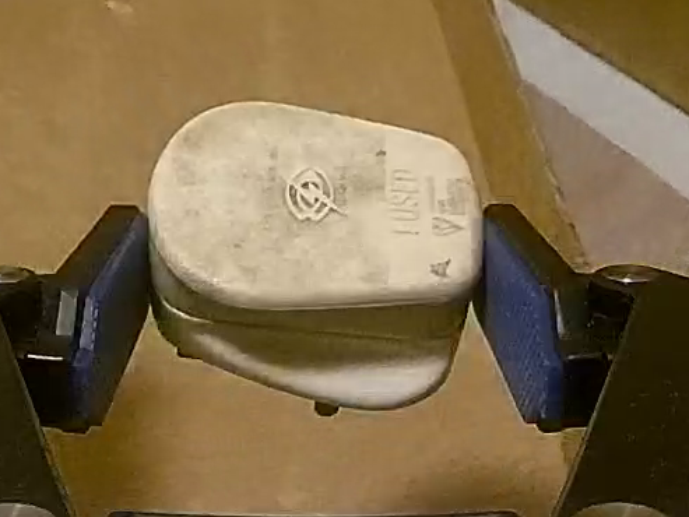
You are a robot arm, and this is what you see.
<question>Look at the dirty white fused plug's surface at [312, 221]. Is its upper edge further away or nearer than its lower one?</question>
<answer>further away</answer>
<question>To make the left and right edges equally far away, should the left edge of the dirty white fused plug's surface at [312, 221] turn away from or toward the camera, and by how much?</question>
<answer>turn it 2 deg away from the camera</answer>
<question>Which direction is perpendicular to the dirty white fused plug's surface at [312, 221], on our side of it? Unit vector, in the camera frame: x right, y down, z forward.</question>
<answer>x=0.05, y=-0.47, z=-0.88</answer>
